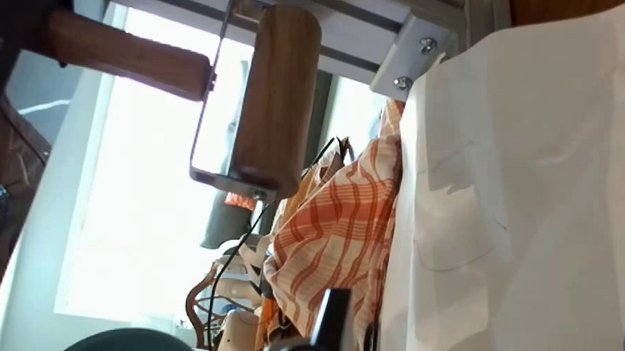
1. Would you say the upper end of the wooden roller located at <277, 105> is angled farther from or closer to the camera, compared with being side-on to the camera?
Farther from the camera
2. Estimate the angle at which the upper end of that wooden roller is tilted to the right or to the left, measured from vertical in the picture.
8 degrees to the right
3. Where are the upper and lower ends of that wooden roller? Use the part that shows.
<291, 5> and <264, 196>
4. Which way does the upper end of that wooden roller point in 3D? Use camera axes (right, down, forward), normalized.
[0.11, -0.89, 0.45]
